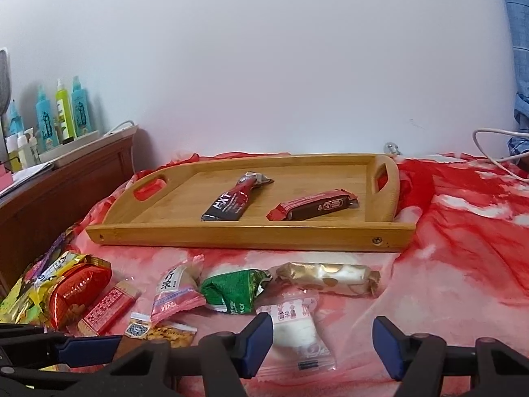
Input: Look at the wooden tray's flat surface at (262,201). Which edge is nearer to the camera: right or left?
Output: the right edge
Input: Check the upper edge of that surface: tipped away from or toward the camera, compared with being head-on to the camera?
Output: away from the camera
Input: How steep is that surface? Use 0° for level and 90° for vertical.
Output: 6 deg
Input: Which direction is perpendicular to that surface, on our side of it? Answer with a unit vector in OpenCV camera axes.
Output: (-0.14, -0.93, -0.33)
